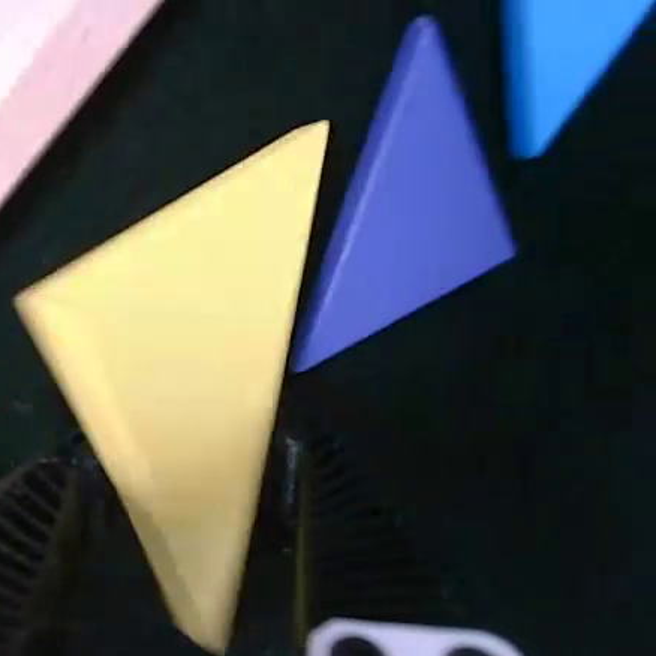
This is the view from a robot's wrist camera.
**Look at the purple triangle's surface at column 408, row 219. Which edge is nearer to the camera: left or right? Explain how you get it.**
Normal (right, down, forward): (0.31, 0.31, -0.90)
Result: the left edge

